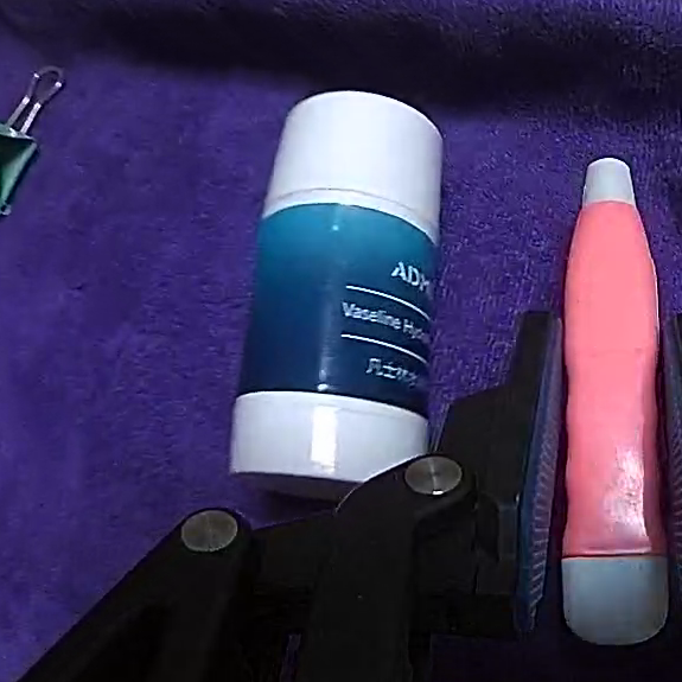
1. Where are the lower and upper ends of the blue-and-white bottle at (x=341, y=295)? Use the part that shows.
(x=328, y=499) and (x=368, y=92)
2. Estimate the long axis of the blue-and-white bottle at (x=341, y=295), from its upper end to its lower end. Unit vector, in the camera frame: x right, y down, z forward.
x=-0.10, y=0.95, z=-0.30
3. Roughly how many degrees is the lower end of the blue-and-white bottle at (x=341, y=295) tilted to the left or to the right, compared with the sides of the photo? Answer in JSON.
{"direction": "left", "degrees": 6}
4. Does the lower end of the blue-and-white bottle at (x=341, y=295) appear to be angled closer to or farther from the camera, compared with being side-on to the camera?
Closer.
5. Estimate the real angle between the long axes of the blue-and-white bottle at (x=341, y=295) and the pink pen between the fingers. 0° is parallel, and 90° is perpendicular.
3 deg.
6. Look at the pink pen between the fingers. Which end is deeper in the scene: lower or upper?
Upper.
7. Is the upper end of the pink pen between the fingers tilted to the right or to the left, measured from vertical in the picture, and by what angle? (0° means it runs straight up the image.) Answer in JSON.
{"direction": "left", "degrees": 1}
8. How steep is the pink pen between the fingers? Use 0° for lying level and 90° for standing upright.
0 deg.
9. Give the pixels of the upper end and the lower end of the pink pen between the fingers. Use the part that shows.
(x=608, y=159) and (x=617, y=644)
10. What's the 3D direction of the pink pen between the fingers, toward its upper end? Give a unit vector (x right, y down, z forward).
x=0.15, y=-0.94, z=0.31
